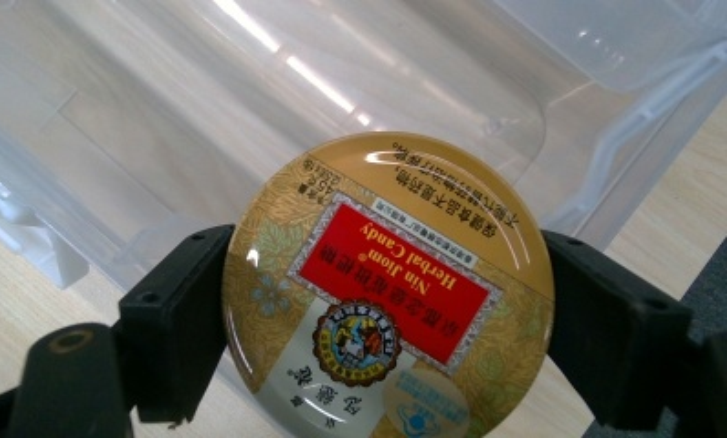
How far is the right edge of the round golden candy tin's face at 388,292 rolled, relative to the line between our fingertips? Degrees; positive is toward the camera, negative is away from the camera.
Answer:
3
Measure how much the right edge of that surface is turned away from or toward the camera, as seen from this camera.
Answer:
5° away
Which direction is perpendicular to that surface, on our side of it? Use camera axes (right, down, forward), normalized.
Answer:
x=0.02, y=-0.05, z=-1.00
